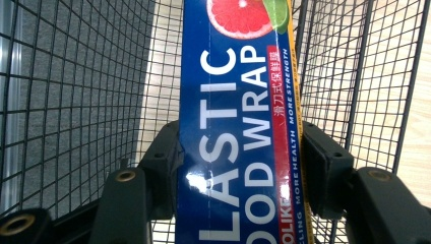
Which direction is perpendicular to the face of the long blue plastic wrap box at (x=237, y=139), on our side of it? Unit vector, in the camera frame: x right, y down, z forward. [-0.09, -0.20, -0.97]
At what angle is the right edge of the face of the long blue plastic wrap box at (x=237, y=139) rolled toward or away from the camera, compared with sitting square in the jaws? 5° toward the camera
